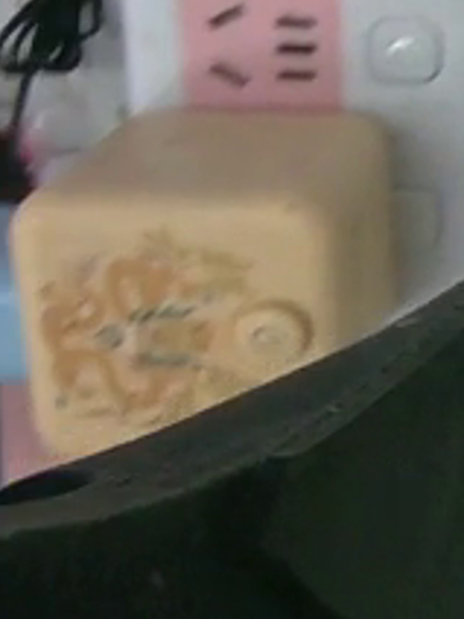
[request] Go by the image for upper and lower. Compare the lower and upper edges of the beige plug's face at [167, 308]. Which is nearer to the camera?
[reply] Upper.
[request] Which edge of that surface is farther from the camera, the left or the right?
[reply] Left.
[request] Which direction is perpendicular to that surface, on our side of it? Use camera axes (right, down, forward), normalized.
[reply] [-0.34, 0.33, -0.88]
